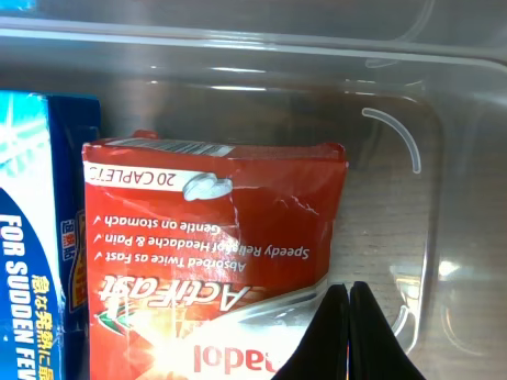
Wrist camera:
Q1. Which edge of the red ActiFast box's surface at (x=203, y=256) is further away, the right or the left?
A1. Left

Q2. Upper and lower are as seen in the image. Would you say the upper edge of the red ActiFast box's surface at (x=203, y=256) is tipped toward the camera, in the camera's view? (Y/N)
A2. Y

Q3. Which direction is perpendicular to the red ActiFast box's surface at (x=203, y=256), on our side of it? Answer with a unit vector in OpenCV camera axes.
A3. (-0.23, 0.13, -0.97)

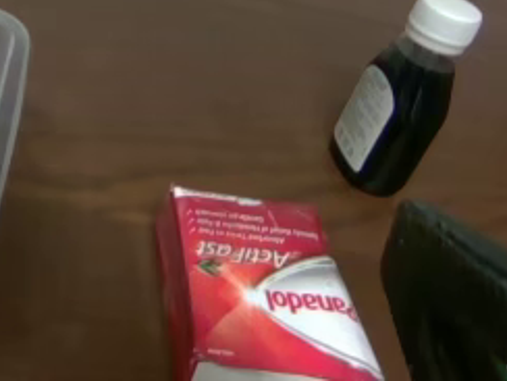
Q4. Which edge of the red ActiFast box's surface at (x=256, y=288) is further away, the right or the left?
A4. Right

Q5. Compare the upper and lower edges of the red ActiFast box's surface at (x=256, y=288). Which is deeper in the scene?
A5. Upper

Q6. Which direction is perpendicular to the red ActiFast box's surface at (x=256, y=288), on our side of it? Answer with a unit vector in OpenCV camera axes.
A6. (0.32, -0.68, -0.66)

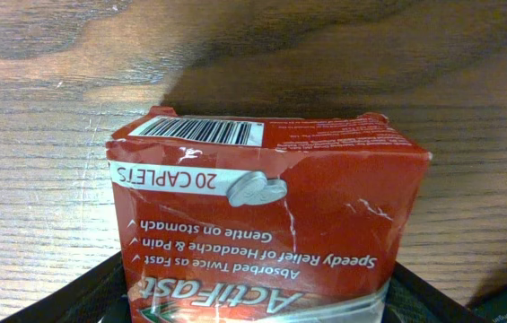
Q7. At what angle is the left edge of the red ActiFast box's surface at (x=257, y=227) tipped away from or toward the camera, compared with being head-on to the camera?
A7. Away by 2 degrees

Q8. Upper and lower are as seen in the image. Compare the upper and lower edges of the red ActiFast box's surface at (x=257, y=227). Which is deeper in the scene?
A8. Lower

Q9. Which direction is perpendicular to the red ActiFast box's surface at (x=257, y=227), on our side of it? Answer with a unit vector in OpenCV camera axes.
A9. (-0.04, 0.28, -0.96)

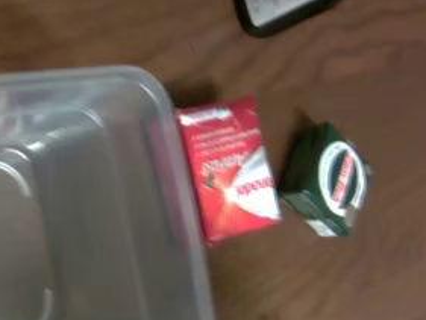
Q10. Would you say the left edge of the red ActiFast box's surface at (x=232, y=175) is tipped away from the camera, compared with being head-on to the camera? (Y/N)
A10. N

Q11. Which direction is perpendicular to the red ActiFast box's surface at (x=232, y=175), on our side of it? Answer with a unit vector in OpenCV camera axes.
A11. (0.73, -0.15, -0.66)

